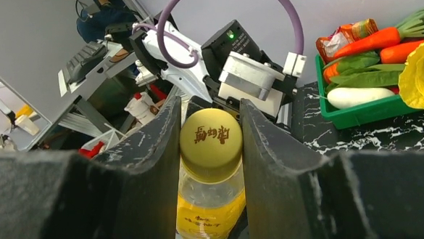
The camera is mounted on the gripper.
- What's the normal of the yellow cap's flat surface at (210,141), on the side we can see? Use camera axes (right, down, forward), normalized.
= x=0.00, y=-0.31, z=-0.95
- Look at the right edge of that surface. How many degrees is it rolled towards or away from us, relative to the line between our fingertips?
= 1 deg away
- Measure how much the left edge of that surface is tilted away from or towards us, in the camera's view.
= 0 deg
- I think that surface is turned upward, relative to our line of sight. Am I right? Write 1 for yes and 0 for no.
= 1
